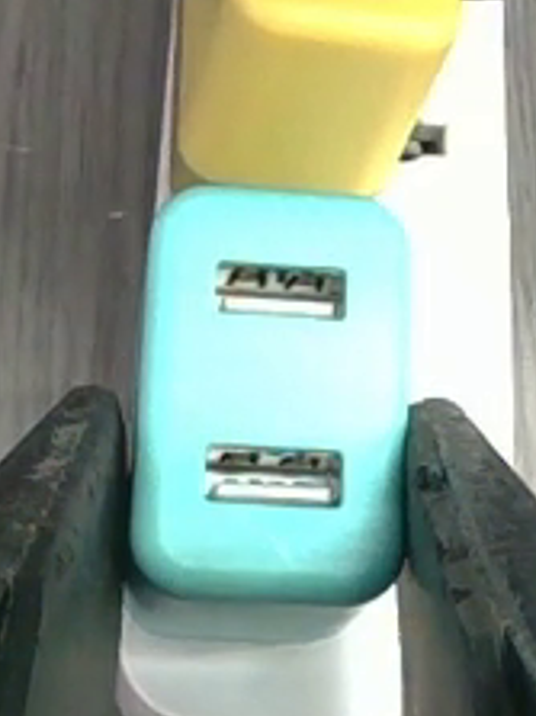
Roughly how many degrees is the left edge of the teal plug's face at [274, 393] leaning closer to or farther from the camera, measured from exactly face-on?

6 degrees closer

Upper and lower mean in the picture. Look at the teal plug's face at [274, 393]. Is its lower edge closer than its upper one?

yes

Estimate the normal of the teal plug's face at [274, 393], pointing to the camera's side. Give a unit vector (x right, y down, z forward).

x=0.09, y=-0.24, z=-0.97

